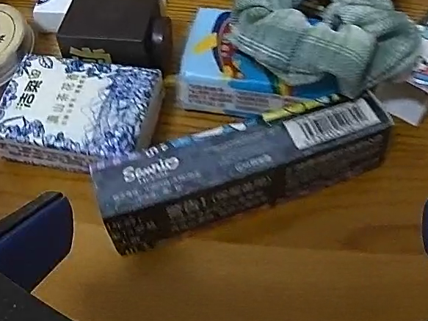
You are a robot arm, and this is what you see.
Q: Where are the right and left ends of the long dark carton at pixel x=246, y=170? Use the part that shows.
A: x=392, y=124 and x=98, y=210
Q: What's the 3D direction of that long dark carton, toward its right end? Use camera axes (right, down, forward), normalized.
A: x=0.95, y=-0.27, z=0.15
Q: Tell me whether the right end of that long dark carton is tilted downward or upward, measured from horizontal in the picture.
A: Up.
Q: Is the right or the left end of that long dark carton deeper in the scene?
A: Right.
